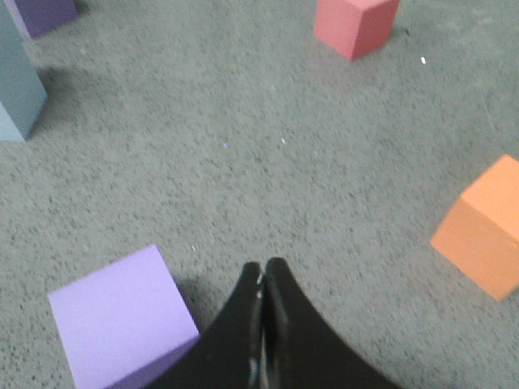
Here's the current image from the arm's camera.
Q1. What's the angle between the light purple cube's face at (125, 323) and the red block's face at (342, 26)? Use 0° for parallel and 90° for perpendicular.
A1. 90°

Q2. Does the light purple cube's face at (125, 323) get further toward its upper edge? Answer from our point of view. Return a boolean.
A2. true

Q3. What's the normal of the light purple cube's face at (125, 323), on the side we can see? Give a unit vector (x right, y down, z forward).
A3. x=0.05, y=-0.57, z=-0.82

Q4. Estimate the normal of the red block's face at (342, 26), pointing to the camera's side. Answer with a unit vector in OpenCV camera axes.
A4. x=-0.78, y=0.49, z=-0.39

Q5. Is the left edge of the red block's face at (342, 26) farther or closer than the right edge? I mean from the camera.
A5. farther

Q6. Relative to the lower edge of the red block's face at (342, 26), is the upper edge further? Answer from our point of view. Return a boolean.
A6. false

